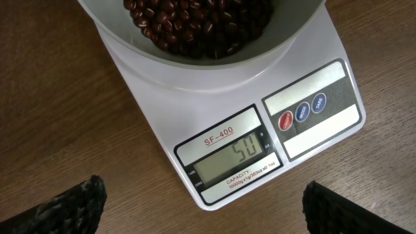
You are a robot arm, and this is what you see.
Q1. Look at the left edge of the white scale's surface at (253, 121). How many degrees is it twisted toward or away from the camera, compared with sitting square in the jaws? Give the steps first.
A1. Normal (right, down, forward): (0.11, 0.16, -0.98)
Line between the fingertips: (1.00, 0.01, 0.00)
Result: 7° toward

